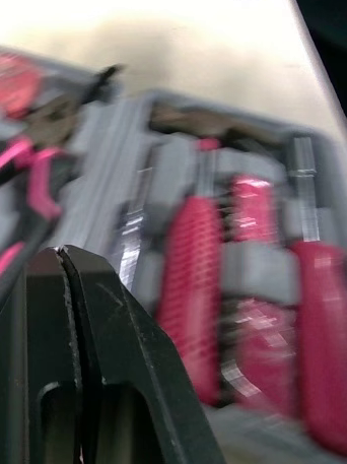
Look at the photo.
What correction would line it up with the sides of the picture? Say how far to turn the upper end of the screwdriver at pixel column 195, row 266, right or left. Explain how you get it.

Ends: upper column 204, row 138; lower column 185, row 399
Result: Turn it 4 degrees left.

